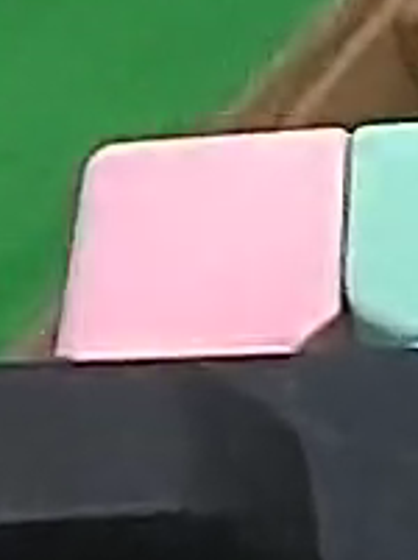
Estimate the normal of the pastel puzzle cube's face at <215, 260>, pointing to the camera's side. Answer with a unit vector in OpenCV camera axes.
(-0.03, -0.63, -0.78)
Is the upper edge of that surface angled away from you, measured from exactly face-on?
yes
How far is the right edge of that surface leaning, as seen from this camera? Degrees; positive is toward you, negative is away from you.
2
